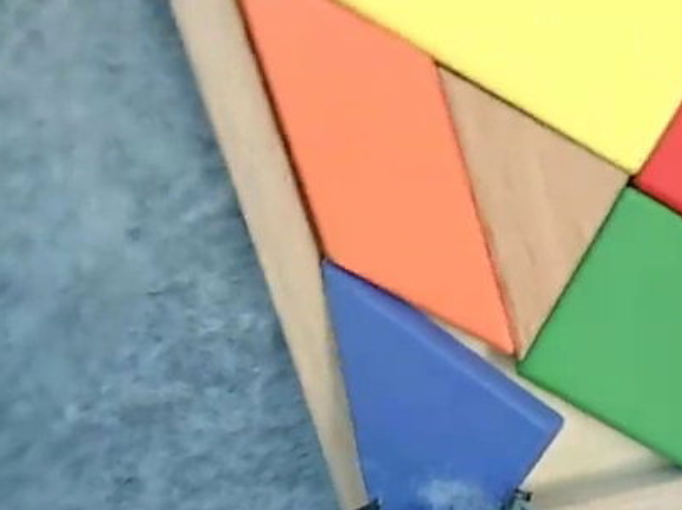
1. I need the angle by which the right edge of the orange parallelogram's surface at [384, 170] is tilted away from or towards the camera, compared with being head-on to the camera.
towards by 7°
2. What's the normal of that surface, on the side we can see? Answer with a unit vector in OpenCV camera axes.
(-0.18, 0.07, -0.98)
